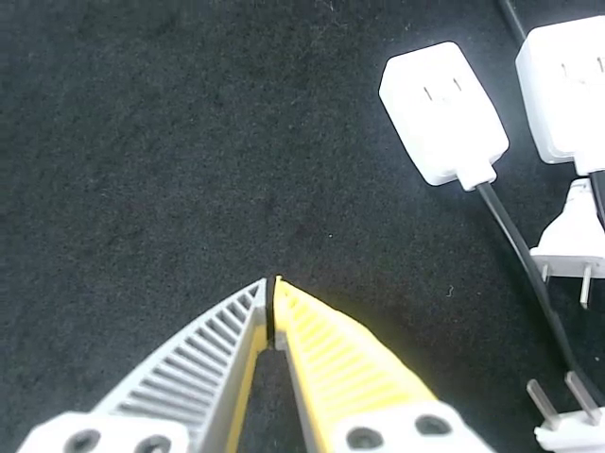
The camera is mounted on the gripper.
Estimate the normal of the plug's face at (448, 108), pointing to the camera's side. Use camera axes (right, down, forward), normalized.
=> x=0.04, y=-0.20, z=-0.98
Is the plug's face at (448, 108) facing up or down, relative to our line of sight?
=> Up
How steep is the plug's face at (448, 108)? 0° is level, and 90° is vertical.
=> 4°
